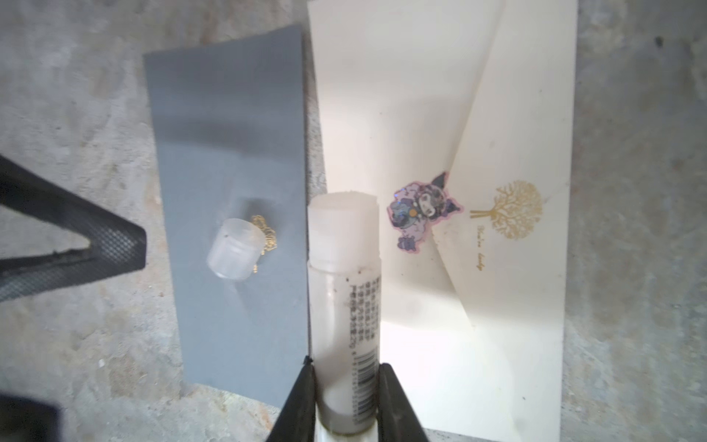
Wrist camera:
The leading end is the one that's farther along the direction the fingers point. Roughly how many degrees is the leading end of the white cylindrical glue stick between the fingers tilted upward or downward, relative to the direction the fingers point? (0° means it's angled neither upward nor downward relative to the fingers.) 74 degrees upward
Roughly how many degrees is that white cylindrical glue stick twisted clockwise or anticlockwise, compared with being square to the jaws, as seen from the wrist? 2 degrees anticlockwise
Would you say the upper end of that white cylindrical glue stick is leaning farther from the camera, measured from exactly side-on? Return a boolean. false
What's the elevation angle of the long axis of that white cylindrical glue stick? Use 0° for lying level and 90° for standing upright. 0 degrees
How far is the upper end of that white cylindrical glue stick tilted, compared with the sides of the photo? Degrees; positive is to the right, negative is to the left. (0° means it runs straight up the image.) -2
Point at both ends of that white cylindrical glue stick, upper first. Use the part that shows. (342, 192) and (348, 434)
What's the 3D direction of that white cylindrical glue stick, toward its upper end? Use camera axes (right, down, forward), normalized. x=-0.03, y=-0.99, z=-0.13
